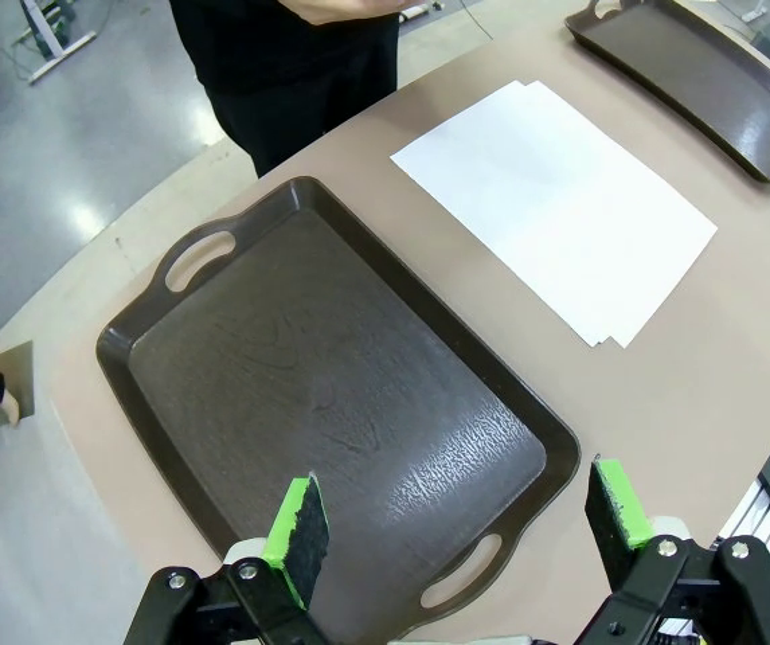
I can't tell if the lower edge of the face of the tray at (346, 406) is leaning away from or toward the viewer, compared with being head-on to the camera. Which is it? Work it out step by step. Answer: Normal (right, down, forward): x=-0.06, y=-0.36, z=-0.93
Result: Toward
